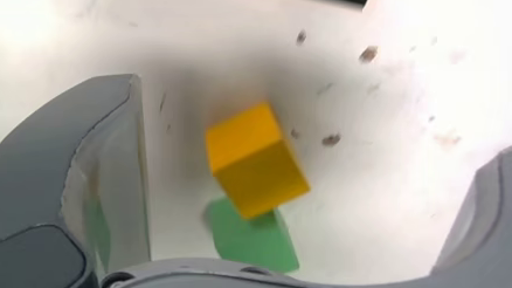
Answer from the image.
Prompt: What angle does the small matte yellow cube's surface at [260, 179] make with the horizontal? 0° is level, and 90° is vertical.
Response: 4°

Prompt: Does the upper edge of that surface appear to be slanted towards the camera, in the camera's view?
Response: yep

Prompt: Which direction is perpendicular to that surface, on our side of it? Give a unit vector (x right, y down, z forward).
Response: x=0.21, y=0.51, z=-0.84

